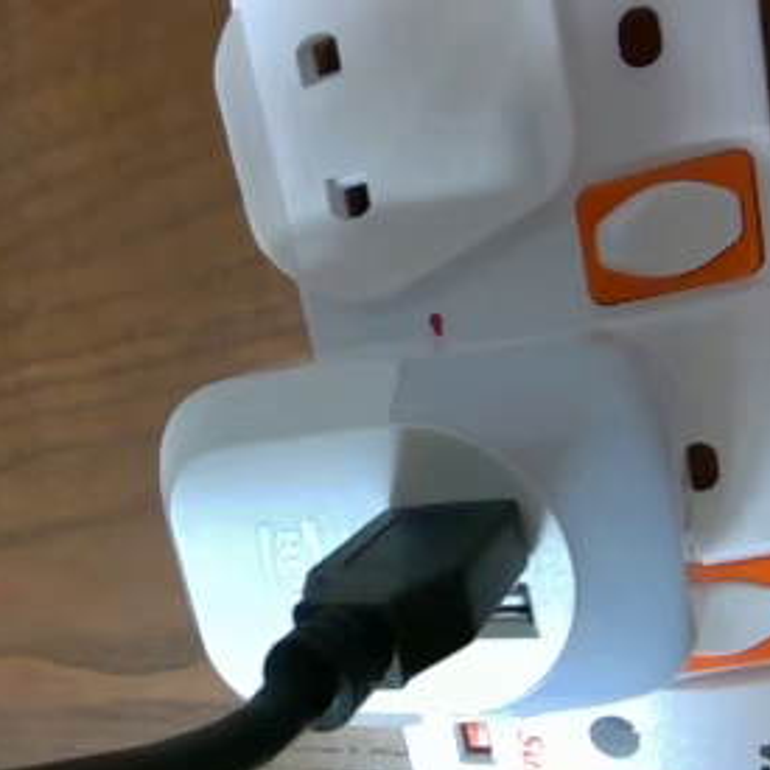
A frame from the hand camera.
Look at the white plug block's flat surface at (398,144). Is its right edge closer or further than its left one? closer
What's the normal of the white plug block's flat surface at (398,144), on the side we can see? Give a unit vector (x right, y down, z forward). [-0.37, 0.19, -0.91]
